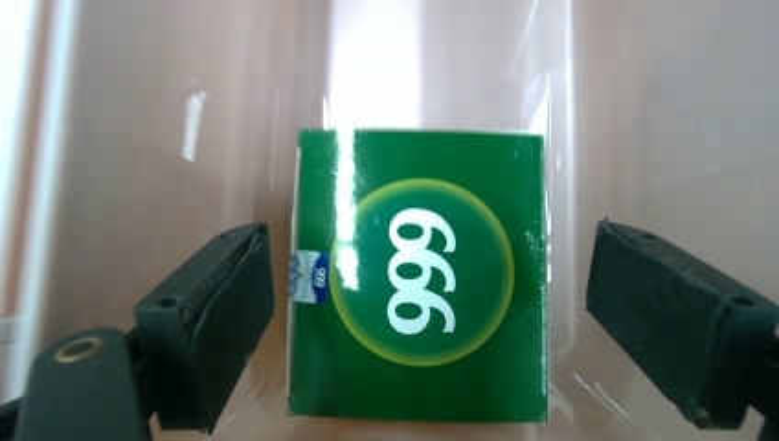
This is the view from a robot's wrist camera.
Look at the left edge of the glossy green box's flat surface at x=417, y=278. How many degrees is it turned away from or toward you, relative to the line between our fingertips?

Away by 2 degrees.

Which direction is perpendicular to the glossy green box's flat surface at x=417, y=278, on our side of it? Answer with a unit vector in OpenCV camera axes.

(-0.03, -0.08, -1.00)

